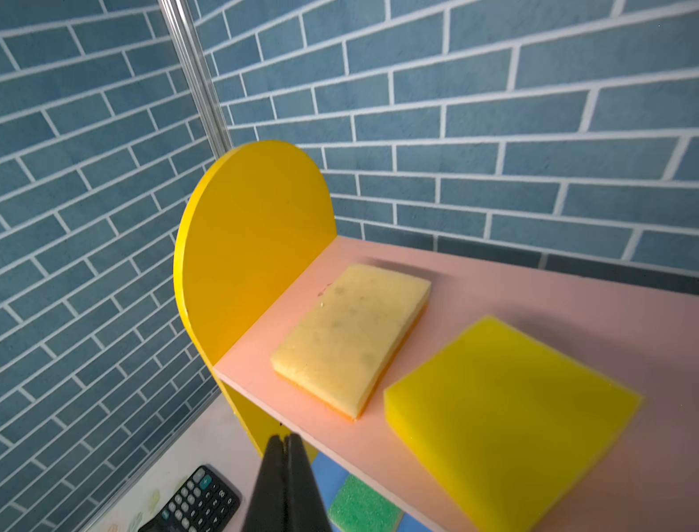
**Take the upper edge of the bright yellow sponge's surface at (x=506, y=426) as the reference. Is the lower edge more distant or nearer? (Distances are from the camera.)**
Nearer

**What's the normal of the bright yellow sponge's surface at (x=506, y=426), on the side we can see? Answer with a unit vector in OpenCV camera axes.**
[-0.15, -0.77, -0.62]

